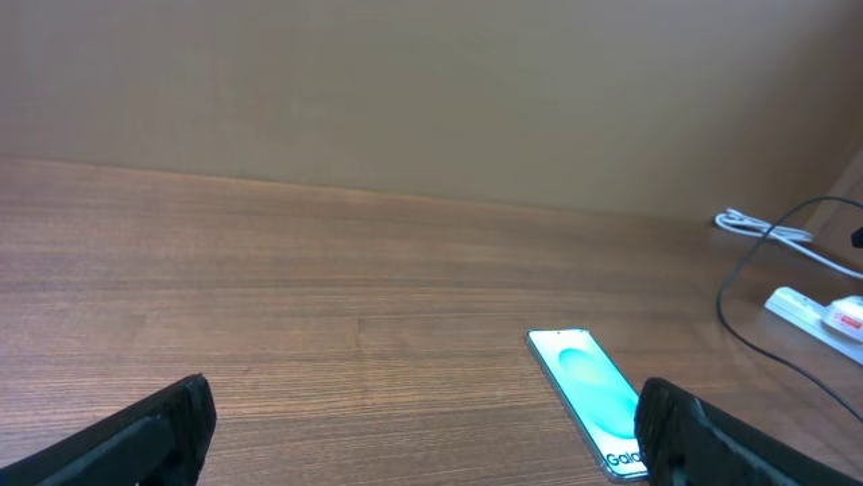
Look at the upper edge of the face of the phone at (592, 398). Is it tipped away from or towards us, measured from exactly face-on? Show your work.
Normal (right, down, forward): (0.18, -0.85, -0.49)
Result: Away.
